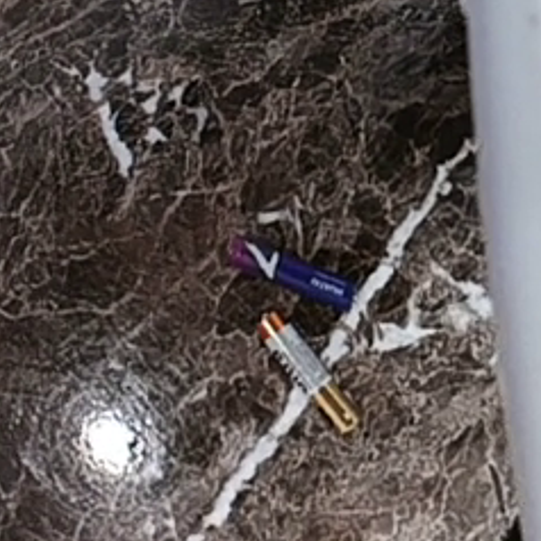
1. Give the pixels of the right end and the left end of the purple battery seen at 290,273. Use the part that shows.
353,299 and 228,244
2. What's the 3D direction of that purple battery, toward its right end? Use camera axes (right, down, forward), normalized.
x=0.90, y=0.38, z=-0.20
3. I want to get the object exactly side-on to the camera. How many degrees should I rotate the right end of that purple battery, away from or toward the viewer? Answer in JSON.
{"turn": "away", "degrees": 10}
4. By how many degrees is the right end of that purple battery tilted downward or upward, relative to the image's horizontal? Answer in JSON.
{"direction": "down", "degrees": 24}
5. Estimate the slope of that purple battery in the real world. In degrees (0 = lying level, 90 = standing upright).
2 deg
